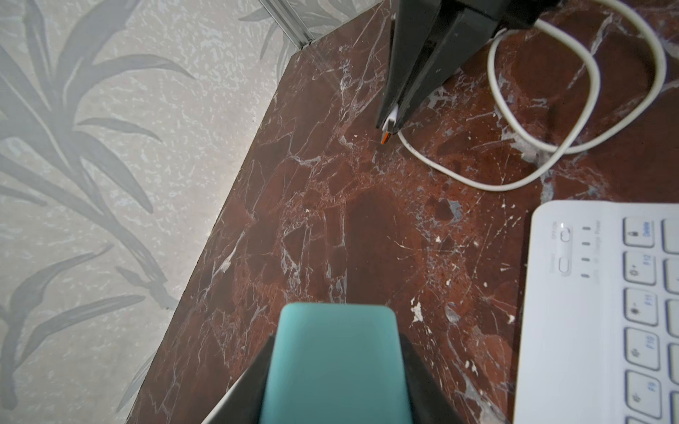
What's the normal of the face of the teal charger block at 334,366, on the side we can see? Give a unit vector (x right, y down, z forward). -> x=0.11, y=-0.58, z=-0.81
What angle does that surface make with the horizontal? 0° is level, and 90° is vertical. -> 43°
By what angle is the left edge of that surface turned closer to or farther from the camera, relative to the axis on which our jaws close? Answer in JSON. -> {"direction": "closer", "degrees": 6}
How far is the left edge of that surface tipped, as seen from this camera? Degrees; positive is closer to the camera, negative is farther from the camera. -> 5
